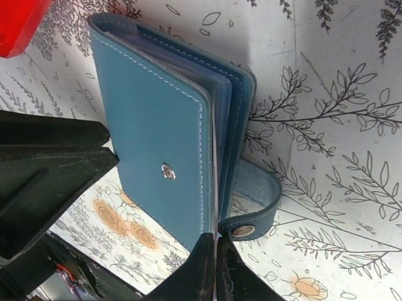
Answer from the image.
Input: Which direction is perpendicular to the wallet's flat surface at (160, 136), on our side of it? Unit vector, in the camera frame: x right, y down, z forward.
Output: x=-0.73, y=0.43, z=-0.53
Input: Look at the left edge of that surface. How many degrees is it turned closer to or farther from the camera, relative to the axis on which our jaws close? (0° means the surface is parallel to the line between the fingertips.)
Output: 44 degrees farther from the camera
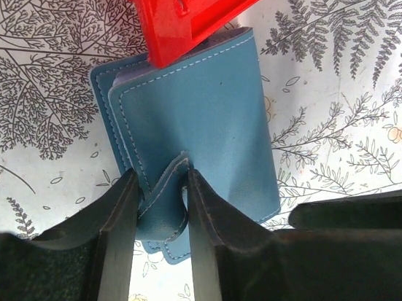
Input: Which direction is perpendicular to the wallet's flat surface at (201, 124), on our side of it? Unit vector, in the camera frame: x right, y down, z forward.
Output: x=0.55, y=0.32, z=-0.77
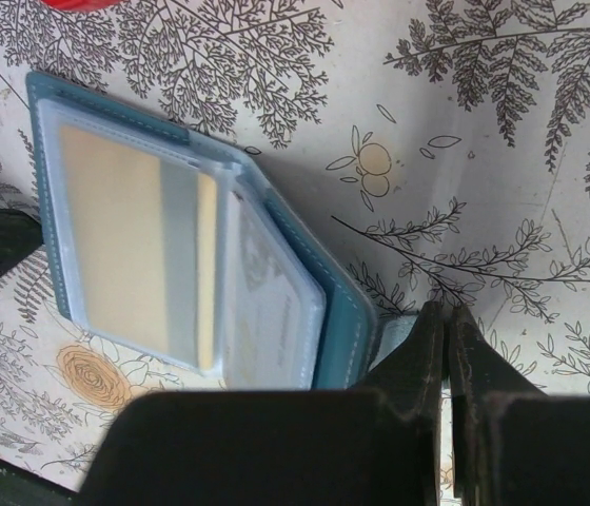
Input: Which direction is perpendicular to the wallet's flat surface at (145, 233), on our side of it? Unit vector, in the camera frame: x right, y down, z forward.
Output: x=-0.50, y=0.44, z=-0.75
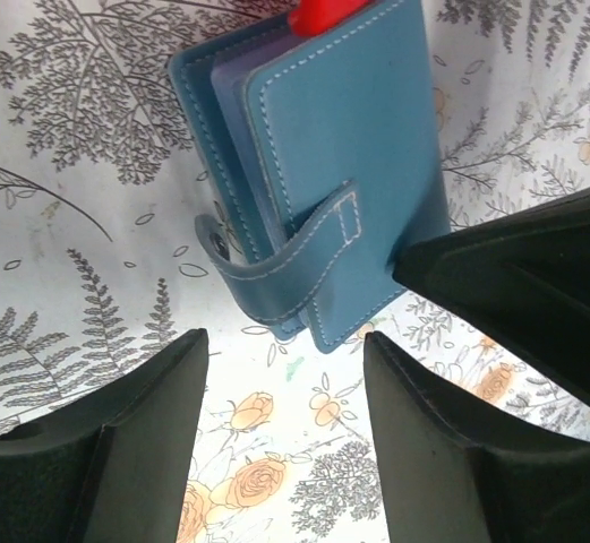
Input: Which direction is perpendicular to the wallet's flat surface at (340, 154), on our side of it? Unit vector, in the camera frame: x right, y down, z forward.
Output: x=0.63, y=0.38, z=-0.68
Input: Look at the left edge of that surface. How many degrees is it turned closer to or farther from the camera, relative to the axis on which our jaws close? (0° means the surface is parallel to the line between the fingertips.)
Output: 39 degrees closer to the camera
